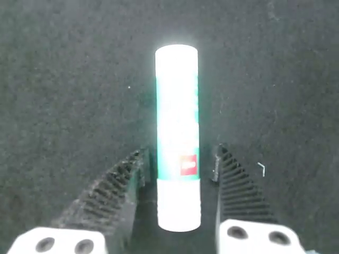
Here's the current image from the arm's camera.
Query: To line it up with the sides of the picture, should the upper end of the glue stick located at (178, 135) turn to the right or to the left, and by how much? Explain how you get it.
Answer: Ends: upper (178, 44); lower (178, 231)
Result: 0 degrees
